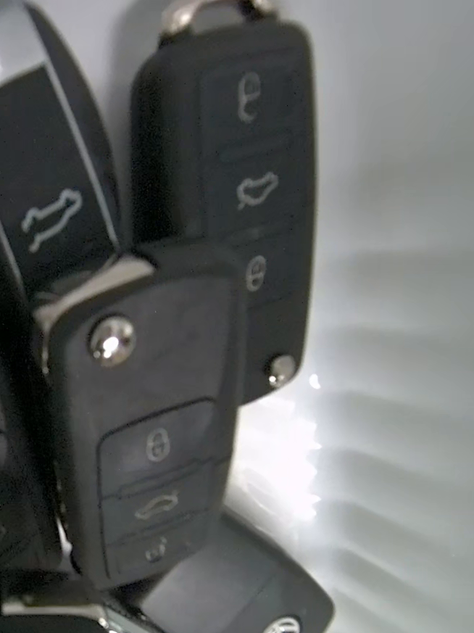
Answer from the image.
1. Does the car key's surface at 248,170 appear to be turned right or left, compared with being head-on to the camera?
right
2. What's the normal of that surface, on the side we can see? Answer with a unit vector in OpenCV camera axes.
x=0.59, y=0.15, z=-0.79
